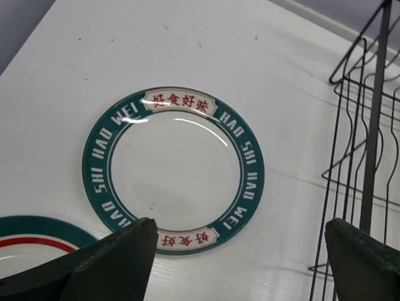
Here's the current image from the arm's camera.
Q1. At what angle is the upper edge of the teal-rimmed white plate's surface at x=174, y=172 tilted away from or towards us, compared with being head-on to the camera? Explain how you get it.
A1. Normal (right, down, forward): x=0.15, y=-0.39, z=-0.91
Result: Away by 19°

